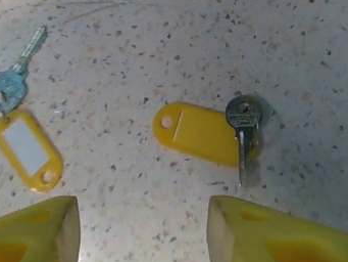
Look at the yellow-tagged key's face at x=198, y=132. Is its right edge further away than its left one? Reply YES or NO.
NO
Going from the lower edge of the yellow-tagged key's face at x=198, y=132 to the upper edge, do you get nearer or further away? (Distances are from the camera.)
Further away.
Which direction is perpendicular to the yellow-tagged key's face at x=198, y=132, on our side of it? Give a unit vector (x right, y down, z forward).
[-0.23, -0.20, -0.95]
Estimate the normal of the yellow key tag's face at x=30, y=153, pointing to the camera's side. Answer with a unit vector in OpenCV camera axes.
[-0.16, -0.18, -0.97]
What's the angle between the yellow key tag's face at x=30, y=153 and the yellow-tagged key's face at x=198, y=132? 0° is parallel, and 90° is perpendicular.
4°.
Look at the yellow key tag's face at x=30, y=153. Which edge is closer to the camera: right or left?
Right.
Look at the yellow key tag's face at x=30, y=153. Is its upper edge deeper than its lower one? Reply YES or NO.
YES
